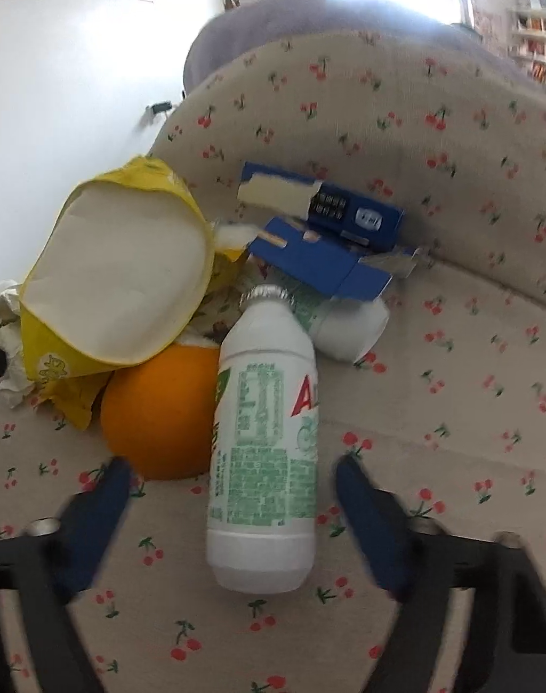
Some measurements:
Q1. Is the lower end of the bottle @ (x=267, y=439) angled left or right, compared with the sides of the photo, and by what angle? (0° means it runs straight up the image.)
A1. 1 degree left

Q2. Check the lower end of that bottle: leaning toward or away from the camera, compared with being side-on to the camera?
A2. Toward the camera

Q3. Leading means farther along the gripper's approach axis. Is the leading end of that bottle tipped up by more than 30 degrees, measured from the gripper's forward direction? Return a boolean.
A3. True

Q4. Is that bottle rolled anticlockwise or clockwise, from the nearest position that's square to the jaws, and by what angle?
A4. 4 degrees clockwise

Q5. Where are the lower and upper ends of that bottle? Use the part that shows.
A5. (x=261, y=593) and (x=268, y=284)

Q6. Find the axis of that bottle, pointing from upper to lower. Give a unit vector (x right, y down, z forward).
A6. x=0.00, y=0.87, z=-0.50

